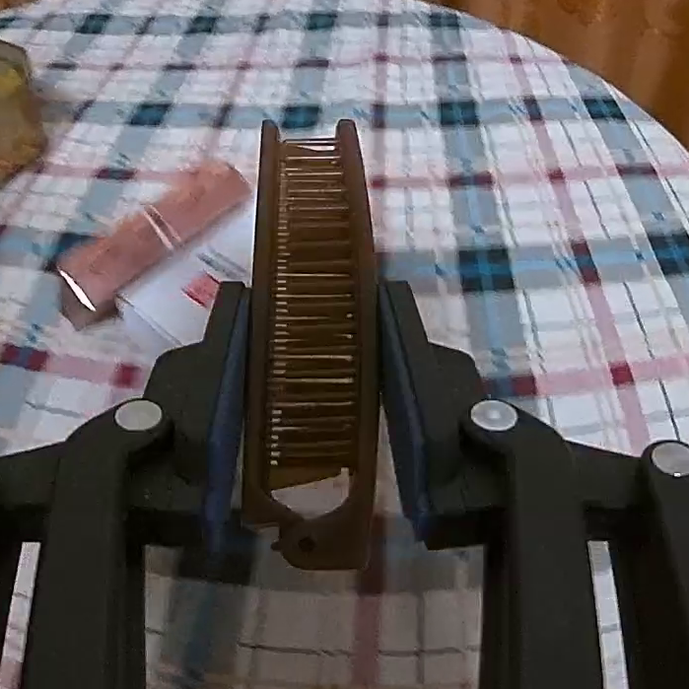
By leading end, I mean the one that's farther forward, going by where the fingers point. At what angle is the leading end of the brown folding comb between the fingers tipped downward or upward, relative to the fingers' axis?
32 degrees up
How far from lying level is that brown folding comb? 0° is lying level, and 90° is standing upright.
12 degrees
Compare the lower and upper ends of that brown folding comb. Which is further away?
upper
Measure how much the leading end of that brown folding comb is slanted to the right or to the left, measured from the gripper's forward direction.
1 degree right
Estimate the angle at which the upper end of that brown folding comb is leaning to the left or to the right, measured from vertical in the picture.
1 degree right
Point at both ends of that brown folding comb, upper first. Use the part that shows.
x=315, y=120 and x=311, y=569
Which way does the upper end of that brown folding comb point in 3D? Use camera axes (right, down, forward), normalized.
x=-0.02, y=-0.91, z=0.40
